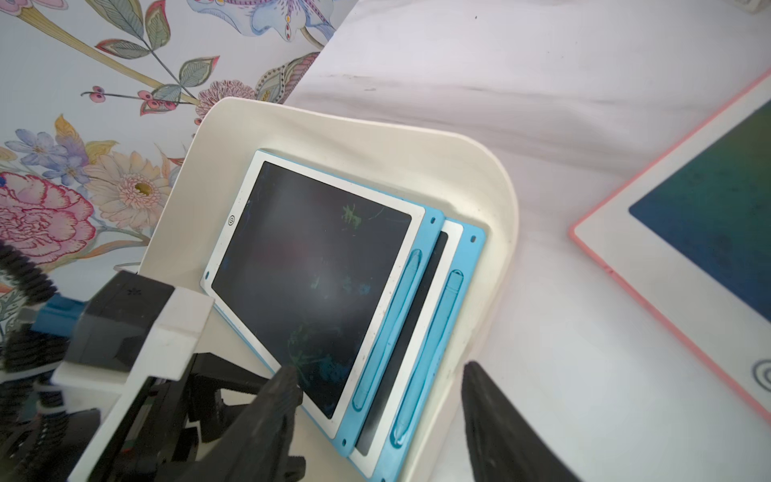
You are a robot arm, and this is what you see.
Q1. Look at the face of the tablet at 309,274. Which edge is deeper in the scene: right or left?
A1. left

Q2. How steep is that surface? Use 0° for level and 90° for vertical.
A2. 6°

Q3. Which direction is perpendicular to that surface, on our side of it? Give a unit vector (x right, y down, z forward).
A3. [-0.47, -0.12, -0.87]

